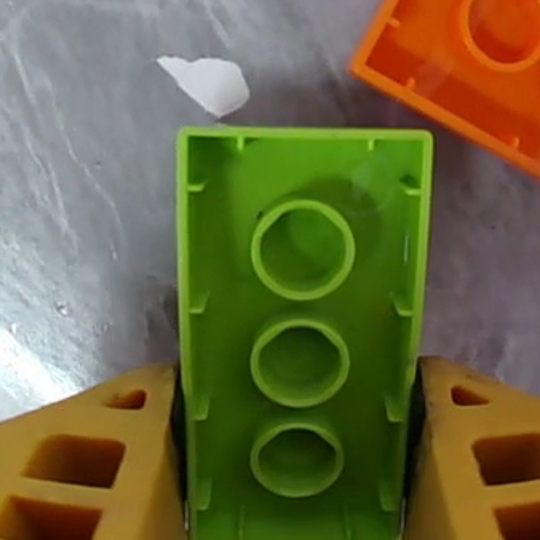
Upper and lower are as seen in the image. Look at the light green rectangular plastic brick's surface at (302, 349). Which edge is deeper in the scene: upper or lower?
lower
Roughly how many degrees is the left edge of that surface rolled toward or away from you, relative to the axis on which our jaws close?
toward by 1 deg
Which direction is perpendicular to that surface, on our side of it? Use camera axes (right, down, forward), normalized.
[-0.02, 0.21, -0.98]
